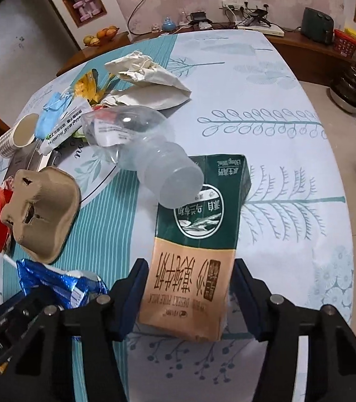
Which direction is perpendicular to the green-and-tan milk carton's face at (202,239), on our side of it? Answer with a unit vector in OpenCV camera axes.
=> [-0.34, -0.24, -0.91]
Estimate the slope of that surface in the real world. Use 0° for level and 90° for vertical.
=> 9 degrees
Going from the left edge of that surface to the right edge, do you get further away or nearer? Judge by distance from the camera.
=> nearer
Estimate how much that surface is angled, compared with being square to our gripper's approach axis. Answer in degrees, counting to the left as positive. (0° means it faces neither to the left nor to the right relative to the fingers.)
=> 18
